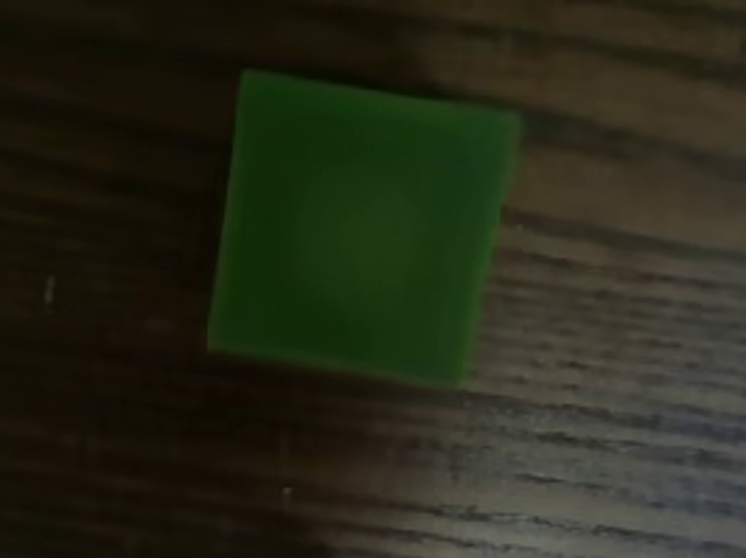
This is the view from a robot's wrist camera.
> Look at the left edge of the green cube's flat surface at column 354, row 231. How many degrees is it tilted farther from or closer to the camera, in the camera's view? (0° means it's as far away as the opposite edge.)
3 degrees closer
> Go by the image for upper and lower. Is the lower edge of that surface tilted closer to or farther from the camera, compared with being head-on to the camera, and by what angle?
5 degrees farther
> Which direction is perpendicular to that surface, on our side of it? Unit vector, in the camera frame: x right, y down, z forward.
[0.08, 0.13, -0.99]
